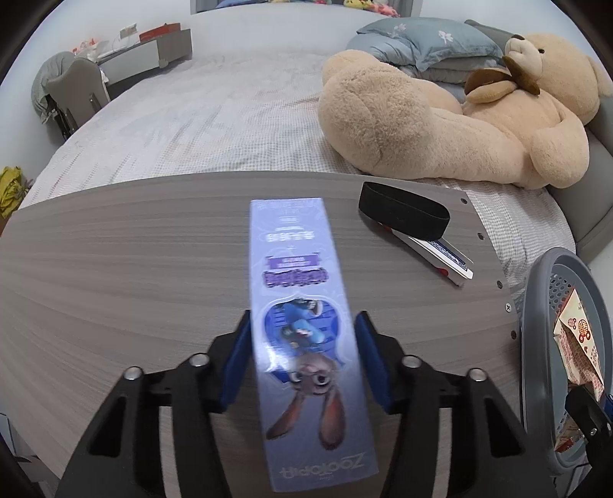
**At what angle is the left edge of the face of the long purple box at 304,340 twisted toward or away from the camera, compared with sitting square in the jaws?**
2 degrees toward

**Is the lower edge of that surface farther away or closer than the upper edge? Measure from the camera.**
closer

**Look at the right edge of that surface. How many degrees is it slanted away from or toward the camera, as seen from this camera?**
2 degrees away

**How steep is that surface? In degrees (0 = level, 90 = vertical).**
1 degree

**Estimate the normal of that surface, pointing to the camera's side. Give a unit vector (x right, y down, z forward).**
[0.04, -0.57, -0.82]

